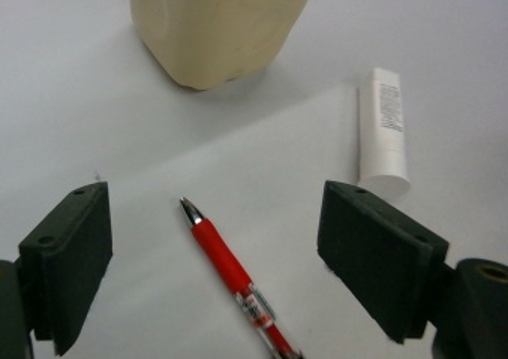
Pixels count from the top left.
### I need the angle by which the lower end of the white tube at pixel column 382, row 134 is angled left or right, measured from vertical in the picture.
2° right.

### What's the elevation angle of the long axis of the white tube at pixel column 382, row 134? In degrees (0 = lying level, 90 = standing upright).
2°.

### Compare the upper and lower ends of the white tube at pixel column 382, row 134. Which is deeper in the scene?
The upper end.

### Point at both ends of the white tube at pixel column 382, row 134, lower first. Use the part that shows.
column 384, row 198 and column 379, row 68

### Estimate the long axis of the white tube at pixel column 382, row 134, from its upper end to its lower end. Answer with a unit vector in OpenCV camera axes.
(-0.15, 0.85, -0.51)

